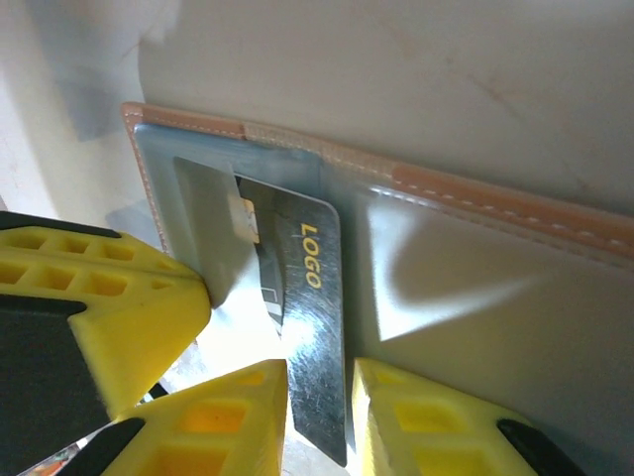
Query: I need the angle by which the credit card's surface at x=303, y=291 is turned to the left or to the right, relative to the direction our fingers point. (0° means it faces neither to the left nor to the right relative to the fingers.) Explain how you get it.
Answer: Normal (right, down, forward): (-0.63, 0.40, -0.67)
Fingers: (0.01, -0.45, 0.89)
Result: to the left by 39°
